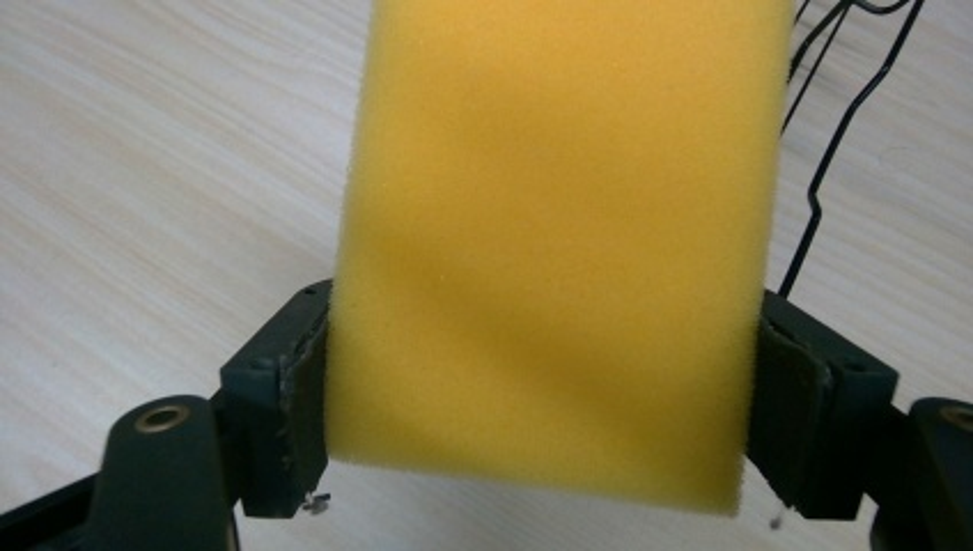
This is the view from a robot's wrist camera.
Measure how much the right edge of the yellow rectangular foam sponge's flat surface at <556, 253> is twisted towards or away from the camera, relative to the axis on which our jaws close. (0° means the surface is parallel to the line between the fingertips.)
Towards the camera by 3°.
